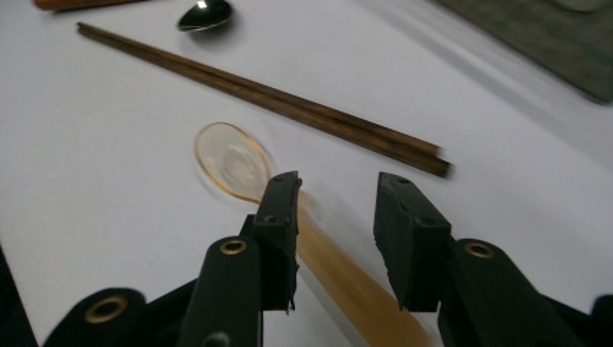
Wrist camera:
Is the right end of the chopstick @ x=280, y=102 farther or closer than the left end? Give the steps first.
Ends: right x=450, y=166; left x=78, y=27
Axis, left to right (right, down, forward): (0.88, 0.38, -0.29)
Result: closer

